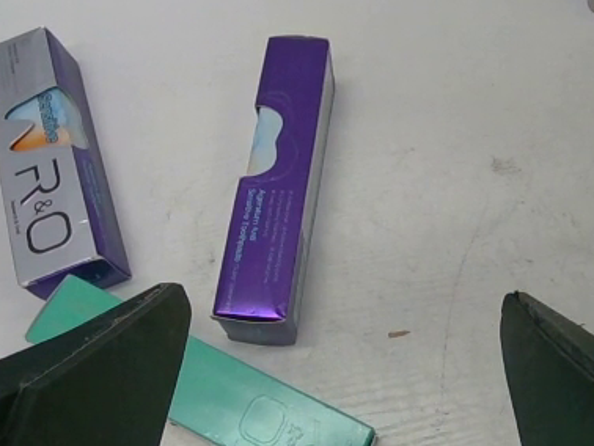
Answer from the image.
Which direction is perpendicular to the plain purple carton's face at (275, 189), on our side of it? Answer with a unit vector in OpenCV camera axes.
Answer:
x=-0.12, y=-0.43, z=-0.90
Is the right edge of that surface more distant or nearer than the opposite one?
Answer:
nearer
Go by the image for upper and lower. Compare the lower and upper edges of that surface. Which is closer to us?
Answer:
lower
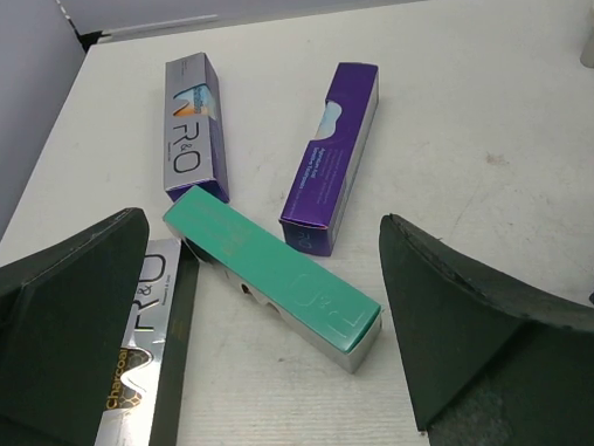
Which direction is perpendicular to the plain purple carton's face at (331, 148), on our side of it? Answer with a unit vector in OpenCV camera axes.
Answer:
x=-0.12, y=-0.52, z=-0.85
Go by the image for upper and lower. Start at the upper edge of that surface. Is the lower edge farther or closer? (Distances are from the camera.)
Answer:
closer
